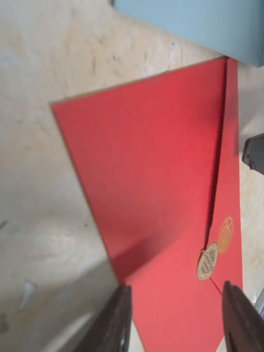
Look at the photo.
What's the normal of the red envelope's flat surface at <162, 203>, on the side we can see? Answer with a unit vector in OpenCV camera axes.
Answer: x=0.61, y=0.24, z=-0.75
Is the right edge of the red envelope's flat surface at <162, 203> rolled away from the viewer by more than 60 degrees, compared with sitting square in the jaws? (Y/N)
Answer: N
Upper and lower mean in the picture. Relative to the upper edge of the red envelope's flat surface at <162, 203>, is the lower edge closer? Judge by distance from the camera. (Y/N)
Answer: N
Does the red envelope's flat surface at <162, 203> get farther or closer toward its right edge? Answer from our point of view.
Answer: farther
